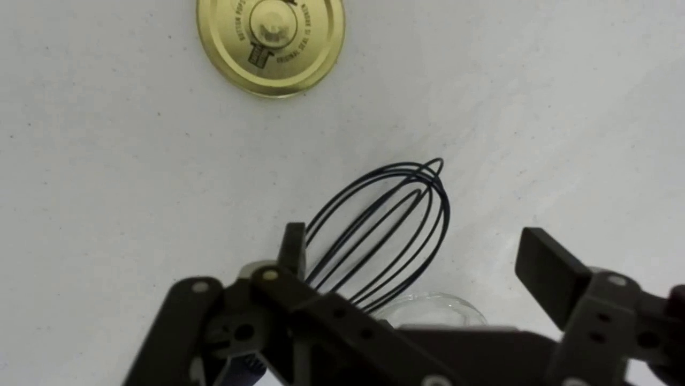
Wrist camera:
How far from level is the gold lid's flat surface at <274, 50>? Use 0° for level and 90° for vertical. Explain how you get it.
Normal (right, down, forward): x=0.18, y=0.32, z=-0.93
Up: x=0.22, y=0.28, z=-0.93
Result: 3°

